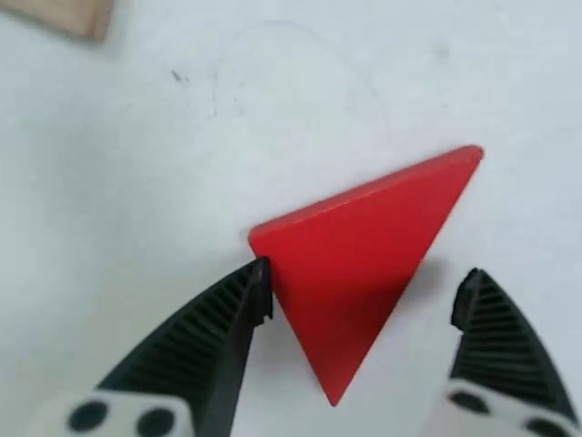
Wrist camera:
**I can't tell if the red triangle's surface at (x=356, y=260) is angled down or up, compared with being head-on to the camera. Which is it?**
Down.

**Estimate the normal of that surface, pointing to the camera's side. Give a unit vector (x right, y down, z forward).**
[0.04, 0.40, -0.91]

